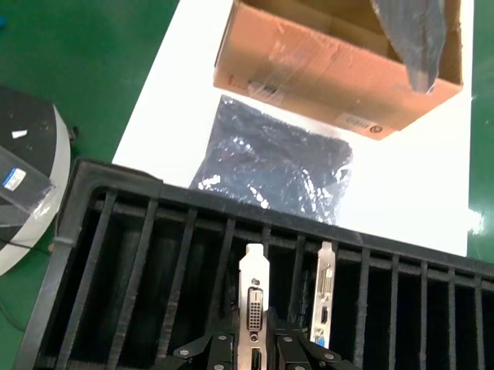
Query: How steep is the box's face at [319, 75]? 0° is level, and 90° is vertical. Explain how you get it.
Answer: Normal (right, down, forward): x=-0.20, y=0.92, z=-0.34
Up: x=0.27, y=-0.27, z=-0.92
Result: 90°
